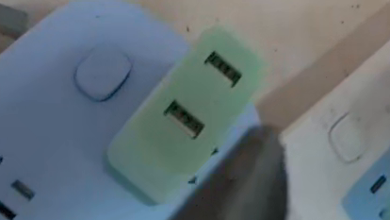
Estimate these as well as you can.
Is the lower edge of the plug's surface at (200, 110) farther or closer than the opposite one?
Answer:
Closer.
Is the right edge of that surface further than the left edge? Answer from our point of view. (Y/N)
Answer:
Y
